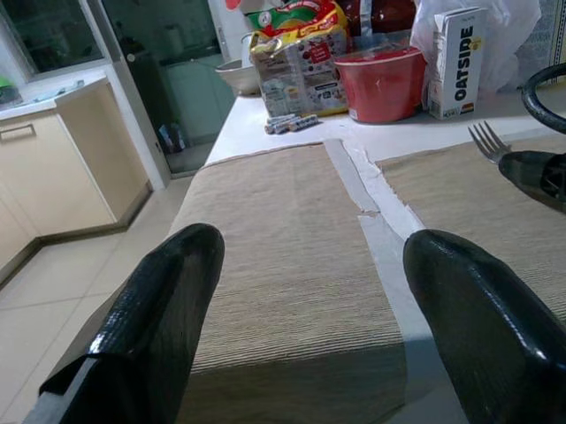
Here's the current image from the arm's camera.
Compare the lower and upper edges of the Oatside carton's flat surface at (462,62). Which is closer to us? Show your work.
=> Normal (right, down, forward): [0.13, 0.55, -0.83]
Result: the upper edge
